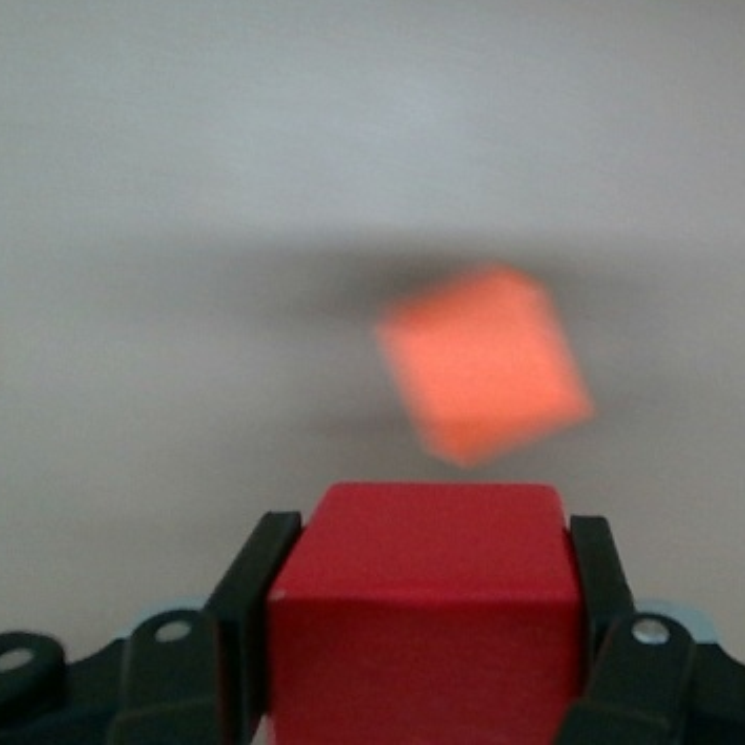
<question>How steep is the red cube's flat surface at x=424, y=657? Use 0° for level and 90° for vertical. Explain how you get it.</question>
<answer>Normal (right, down, forward): [-0.13, 0.21, -0.97]
Up: [-0.04, 0.23, -0.97]
Result: 5°</answer>
